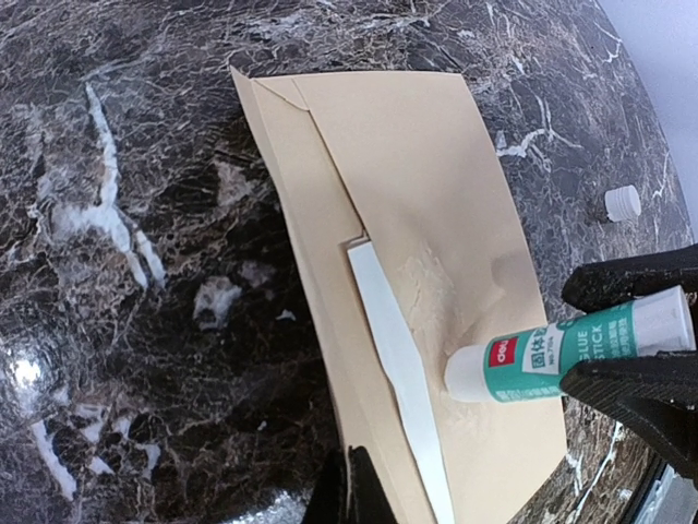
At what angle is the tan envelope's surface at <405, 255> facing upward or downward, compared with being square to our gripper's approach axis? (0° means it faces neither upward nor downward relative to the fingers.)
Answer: 32 deg up
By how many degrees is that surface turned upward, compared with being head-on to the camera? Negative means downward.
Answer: 11
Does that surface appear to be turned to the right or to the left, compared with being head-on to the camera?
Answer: right
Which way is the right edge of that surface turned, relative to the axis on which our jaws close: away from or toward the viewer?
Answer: away
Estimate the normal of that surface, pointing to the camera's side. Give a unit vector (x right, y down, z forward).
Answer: [0.47, -0.14, -0.87]
